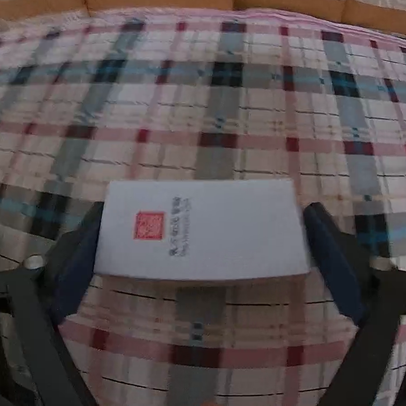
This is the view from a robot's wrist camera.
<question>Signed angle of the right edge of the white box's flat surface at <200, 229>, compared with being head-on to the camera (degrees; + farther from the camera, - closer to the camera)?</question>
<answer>-2</answer>
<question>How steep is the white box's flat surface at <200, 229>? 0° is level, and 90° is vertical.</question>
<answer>0 degrees</answer>
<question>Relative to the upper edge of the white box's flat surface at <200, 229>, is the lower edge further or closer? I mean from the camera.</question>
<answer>Closer</answer>
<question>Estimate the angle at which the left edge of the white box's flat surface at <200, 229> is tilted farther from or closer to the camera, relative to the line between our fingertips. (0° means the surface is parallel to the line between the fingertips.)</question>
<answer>1 degree farther</answer>
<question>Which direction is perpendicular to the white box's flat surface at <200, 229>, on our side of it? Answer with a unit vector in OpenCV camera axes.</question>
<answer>x=-0.03, y=-0.37, z=-0.93</answer>
